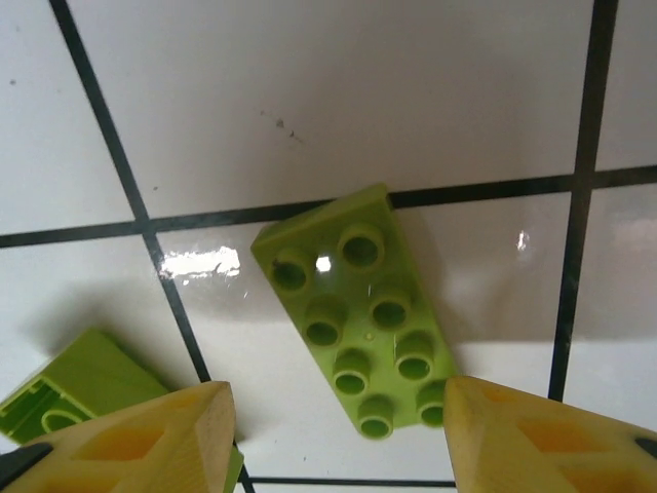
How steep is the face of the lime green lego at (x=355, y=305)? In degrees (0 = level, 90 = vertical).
2°
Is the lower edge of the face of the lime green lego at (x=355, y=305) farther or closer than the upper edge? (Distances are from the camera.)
farther
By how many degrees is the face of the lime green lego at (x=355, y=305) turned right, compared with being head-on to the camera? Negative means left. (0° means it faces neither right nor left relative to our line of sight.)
-2
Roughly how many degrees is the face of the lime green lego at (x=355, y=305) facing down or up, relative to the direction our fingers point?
2° down
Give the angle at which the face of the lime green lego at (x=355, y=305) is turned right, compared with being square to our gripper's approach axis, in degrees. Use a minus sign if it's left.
-5
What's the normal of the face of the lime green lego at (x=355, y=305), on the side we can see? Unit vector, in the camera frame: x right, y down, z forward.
x=-0.08, y=0.47, z=-0.88
